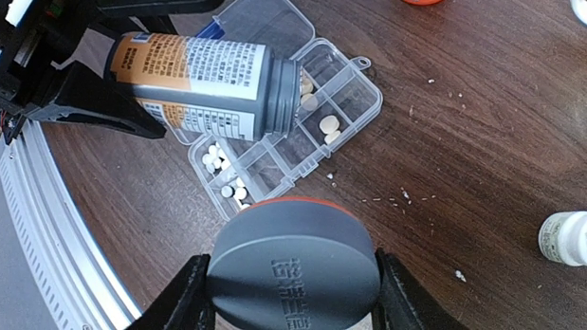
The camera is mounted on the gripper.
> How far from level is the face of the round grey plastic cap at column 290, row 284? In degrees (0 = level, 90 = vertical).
39°
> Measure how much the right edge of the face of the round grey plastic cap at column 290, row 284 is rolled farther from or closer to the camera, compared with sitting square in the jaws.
0°
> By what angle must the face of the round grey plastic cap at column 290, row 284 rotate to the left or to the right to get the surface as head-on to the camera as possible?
turn it left by 1°
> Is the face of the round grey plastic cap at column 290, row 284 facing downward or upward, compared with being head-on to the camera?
down
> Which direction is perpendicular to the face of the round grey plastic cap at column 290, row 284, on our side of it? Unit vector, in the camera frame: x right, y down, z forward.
x=0.02, y=0.43, z=-0.90
